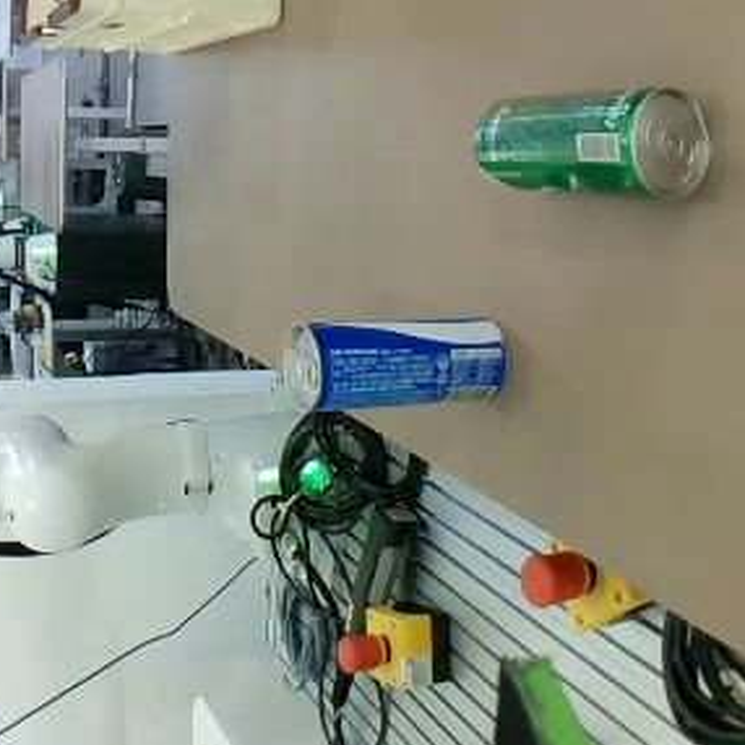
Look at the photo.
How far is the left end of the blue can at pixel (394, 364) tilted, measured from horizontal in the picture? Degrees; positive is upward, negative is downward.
-1
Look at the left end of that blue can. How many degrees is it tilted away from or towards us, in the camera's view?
towards by 24°
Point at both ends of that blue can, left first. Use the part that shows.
(282, 367) and (507, 361)
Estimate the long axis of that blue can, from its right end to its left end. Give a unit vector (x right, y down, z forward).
[-0.93, 0.03, -0.38]
